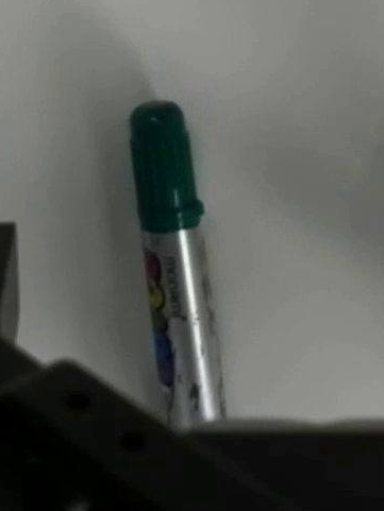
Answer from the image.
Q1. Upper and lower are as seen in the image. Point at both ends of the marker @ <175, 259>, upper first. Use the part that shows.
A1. <158, 100> and <194, 427>

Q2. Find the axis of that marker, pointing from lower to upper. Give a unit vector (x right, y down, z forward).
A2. [-0.09, -0.93, -0.36]

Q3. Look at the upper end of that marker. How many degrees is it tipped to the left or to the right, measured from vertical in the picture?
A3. 6 deg left

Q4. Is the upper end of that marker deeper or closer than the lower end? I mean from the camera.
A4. closer

